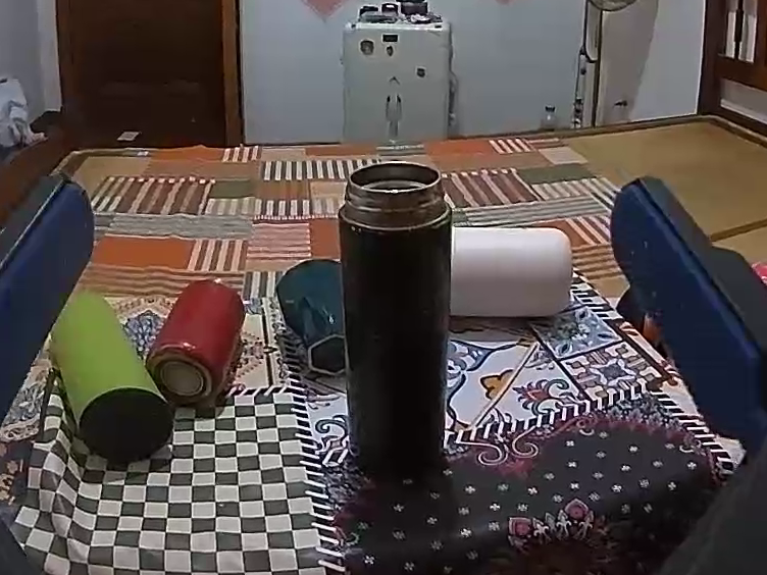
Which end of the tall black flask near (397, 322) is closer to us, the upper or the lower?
upper
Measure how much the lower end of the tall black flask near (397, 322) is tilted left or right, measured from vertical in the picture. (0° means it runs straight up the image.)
1 degree right
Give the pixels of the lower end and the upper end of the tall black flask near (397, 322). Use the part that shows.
(399, 481) and (393, 160)
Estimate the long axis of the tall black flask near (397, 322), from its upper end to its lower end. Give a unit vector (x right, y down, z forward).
[0.03, 0.89, 0.46]
